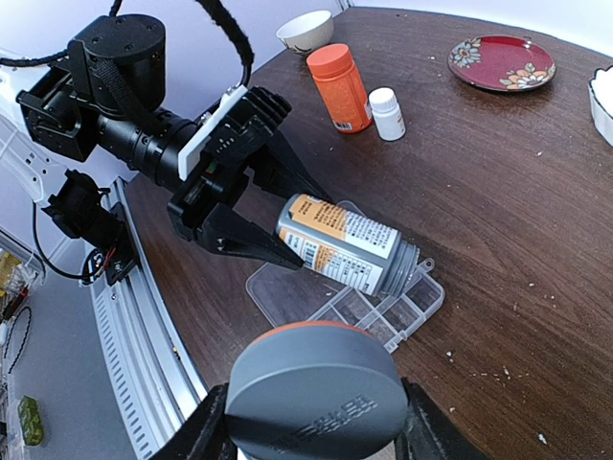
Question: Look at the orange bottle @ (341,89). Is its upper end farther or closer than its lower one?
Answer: closer

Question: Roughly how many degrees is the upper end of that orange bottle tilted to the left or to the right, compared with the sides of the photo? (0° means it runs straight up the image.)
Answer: left by 21 degrees

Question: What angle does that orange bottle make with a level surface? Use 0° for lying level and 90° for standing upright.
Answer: 88 degrees

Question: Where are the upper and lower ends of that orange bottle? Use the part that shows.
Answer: (324,46) and (357,132)

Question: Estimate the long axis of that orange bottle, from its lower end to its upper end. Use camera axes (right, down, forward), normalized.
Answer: [-0.37, -0.55, -0.75]

